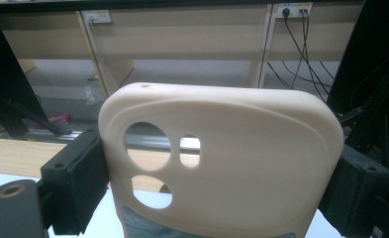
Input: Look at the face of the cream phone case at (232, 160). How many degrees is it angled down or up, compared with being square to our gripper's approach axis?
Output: down by 4°
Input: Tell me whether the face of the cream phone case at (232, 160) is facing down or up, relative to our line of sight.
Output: down
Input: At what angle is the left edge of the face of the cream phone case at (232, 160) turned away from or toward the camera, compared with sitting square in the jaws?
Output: away from the camera by 10°
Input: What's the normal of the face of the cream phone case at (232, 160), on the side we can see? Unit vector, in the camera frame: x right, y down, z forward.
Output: (-0.11, 0.37, -0.92)
